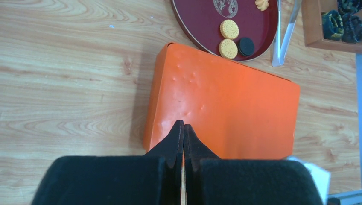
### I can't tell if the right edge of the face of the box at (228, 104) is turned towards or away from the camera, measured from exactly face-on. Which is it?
away

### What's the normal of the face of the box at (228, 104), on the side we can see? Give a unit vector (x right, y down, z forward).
(0.36, -0.04, -0.93)

